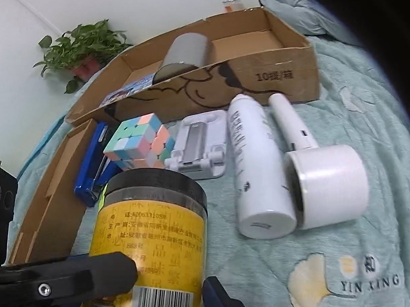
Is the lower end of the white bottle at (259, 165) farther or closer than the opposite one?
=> closer
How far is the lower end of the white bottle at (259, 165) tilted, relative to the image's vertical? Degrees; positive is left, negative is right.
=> -13
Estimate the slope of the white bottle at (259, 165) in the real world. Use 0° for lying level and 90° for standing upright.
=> 1 degree
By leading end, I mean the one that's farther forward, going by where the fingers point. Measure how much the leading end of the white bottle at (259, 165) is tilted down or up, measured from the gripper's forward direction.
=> 49 degrees up
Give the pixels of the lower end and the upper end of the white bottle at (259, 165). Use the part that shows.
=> (271, 238) and (238, 94)
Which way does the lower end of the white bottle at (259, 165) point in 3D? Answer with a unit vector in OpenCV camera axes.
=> x=0.01, y=0.70, z=-0.72
